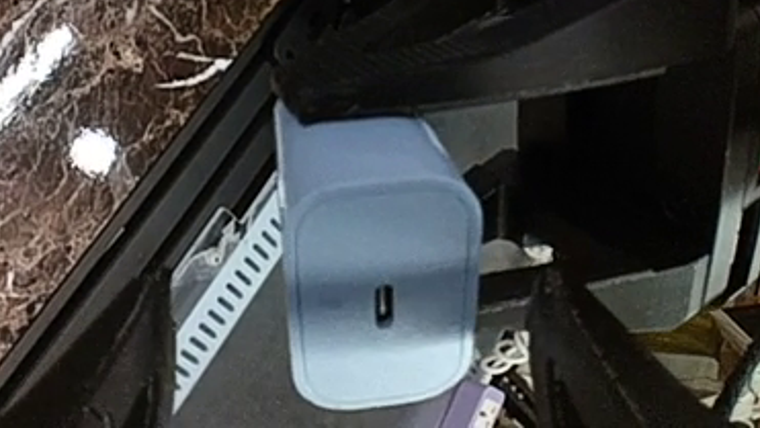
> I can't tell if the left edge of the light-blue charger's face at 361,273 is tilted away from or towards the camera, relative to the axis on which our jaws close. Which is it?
Towards the camera
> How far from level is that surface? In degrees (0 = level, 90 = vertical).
41°
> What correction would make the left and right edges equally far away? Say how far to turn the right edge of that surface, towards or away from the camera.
Turn it 13° towards the camera
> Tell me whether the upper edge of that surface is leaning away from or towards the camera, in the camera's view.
Towards the camera
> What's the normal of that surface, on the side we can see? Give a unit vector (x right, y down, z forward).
x=0.22, y=0.49, z=-0.84
